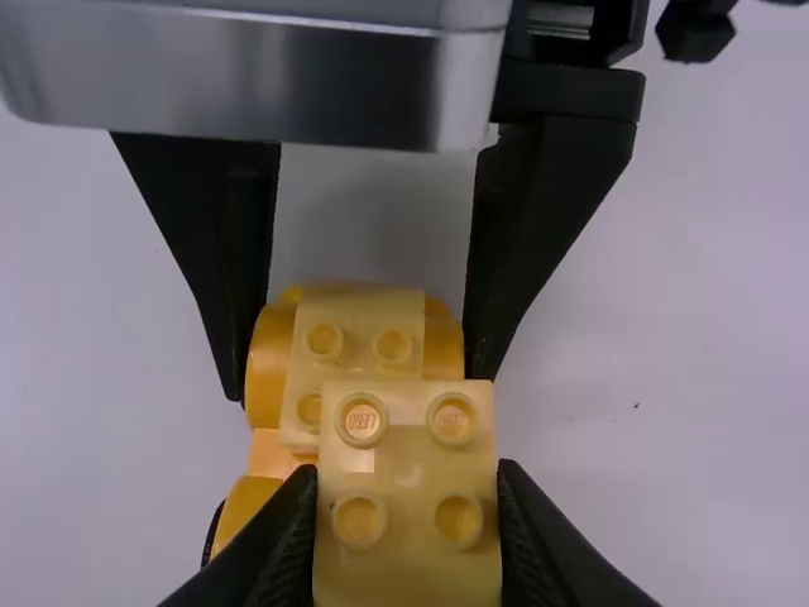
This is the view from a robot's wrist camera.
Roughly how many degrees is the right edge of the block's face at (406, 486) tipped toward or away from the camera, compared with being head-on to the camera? away by 1 degree
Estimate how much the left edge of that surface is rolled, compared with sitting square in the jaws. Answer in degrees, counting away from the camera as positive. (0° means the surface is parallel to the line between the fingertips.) -2
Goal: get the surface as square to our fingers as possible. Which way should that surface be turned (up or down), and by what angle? turn it down by 45 degrees
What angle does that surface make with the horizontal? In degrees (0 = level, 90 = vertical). 4 degrees
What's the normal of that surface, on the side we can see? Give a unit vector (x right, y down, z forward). x=0.02, y=-0.34, z=-0.94
